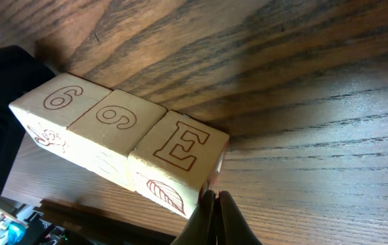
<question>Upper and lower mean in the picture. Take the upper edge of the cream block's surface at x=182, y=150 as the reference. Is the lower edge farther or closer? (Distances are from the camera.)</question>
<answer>Closer.</answer>
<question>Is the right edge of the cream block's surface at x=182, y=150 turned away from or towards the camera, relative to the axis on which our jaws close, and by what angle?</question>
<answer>Away by 9°.</answer>
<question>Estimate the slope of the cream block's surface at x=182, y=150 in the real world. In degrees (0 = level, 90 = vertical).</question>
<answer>89°.</answer>
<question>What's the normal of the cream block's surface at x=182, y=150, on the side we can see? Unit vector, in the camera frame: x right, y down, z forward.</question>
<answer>(0.09, -0.69, -0.72)</answer>
